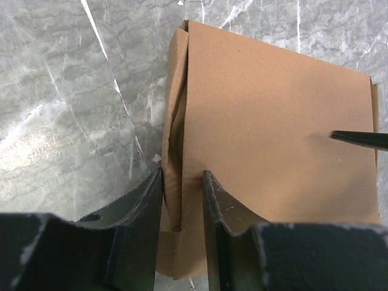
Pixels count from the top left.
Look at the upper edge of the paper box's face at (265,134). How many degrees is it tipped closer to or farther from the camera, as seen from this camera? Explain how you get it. Normal (right, down, forward): [0.40, -0.04, -0.92]
Result: 6 degrees farther
